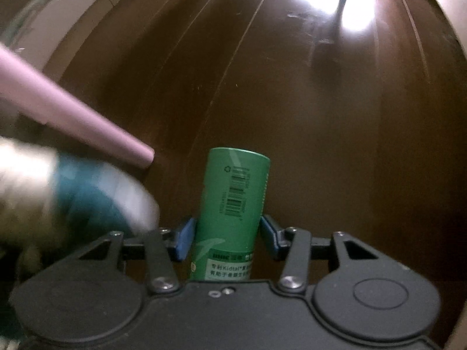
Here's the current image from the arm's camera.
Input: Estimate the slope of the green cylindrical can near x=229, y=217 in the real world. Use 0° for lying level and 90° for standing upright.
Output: 4 degrees.
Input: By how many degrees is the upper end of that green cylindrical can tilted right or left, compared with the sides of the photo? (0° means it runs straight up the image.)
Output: Right by 10 degrees.
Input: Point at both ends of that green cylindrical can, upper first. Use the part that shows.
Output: x=241, y=149 and x=217, y=285
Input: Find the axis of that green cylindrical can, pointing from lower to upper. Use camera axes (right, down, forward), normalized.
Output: x=0.17, y=-0.98, z=0.10
